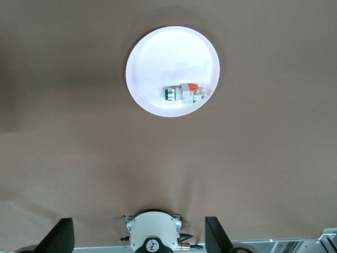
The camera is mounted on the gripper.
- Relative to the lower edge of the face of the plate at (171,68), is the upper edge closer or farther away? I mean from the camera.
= Closer
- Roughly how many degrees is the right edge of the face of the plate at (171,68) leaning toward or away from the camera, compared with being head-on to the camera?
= Away by 5°
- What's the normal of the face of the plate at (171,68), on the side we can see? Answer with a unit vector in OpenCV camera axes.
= (0.07, 0.56, -0.83)
